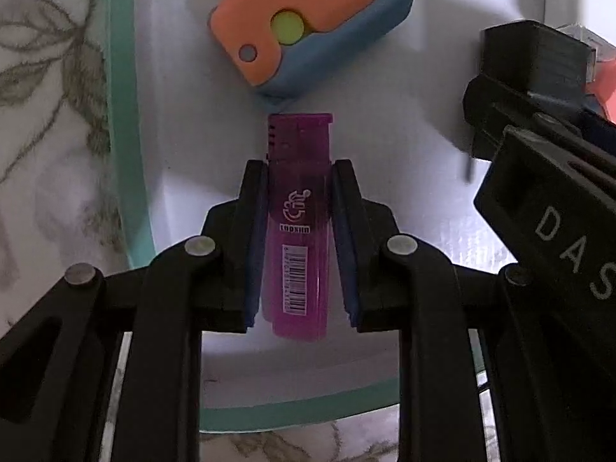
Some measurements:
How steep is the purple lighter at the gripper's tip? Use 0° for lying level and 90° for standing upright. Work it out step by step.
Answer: Ends: upper 299,114; lower 296,340
Axis, lower to upper (right, down, forward): [0.02, -0.95, -0.32]
Up: [0.16, 0.25, -0.96]
Result: 4 degrees
